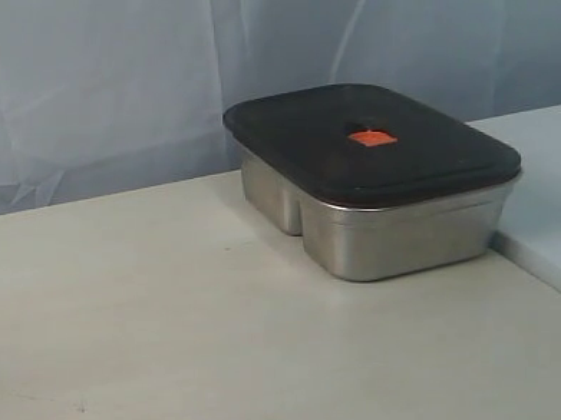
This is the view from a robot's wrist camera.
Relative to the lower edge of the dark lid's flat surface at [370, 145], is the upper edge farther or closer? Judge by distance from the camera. Farther.
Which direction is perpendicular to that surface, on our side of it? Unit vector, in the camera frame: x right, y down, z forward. [0.00, -0.90, -0.44]
